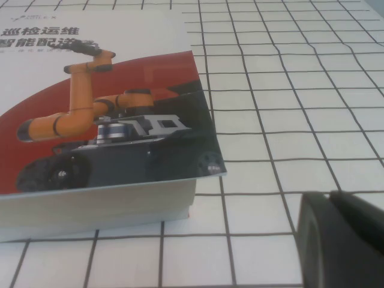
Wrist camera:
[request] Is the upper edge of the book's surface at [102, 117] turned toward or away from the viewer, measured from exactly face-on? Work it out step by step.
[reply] Normal (right, down, forward): x=0.02, y=-0.77, z=-0.64
Result: away
